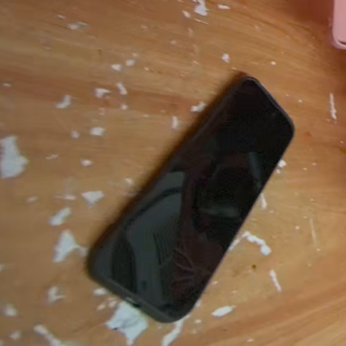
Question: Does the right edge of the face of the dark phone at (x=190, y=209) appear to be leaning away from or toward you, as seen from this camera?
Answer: Away

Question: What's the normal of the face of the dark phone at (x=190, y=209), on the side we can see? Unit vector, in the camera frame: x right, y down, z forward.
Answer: [0.56, -0.11, -0.82]

